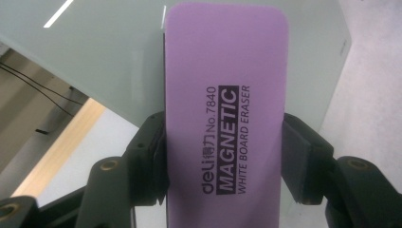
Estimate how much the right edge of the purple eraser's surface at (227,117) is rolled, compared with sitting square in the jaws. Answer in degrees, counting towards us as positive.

-5

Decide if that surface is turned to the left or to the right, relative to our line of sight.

right

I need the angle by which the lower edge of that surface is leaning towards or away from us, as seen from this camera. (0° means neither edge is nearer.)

away by 5 degrees

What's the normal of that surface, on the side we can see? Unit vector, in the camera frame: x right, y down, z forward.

(0.08, 0.07, -0.99)

